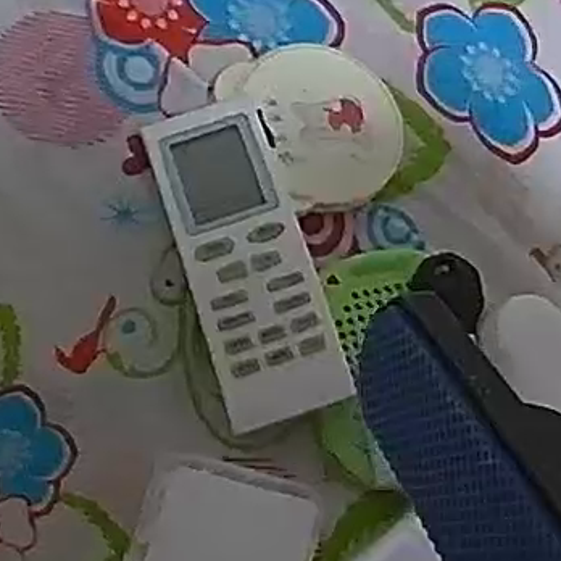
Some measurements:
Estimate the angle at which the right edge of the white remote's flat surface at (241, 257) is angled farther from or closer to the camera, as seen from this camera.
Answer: farther from the camera by 1°
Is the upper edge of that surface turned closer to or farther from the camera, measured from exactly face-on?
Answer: farther from the camera
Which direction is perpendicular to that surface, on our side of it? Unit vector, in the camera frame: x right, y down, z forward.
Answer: x=0.06, y=-0.28, z=-0.96
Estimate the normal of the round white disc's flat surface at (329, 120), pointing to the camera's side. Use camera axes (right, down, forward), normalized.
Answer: x=0.31, y=-0.35, z=-0.89
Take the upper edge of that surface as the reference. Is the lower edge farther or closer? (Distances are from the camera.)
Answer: closer
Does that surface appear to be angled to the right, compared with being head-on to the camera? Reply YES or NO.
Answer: YES
